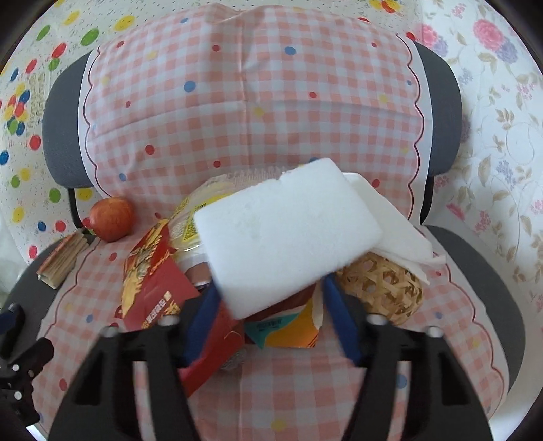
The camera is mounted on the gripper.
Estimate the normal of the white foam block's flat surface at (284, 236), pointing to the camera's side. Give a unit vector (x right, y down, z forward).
[-0.05, -0.35, -0.93]
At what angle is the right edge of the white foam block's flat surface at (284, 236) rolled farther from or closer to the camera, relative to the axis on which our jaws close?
3° closer
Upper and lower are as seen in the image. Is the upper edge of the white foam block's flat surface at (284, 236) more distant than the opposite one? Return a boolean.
true
